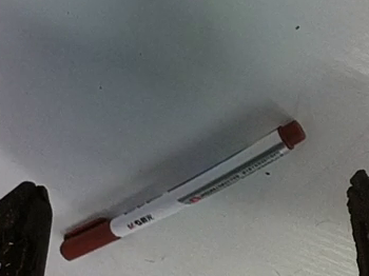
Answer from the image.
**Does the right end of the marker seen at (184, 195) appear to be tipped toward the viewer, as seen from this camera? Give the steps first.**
Ends: right (302, 129); left (60, 250)
Axis, left to right (right, down, forward): [0.79, -0.48, -0.40]
Result: yep

